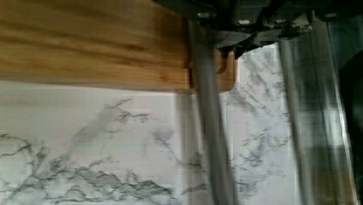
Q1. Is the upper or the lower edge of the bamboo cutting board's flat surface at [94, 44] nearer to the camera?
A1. The lower edge.

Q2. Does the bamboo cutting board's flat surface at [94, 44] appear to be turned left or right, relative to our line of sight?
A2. Right.

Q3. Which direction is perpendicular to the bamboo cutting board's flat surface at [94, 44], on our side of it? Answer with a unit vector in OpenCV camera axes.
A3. (0.63, -0.15, -0.76)

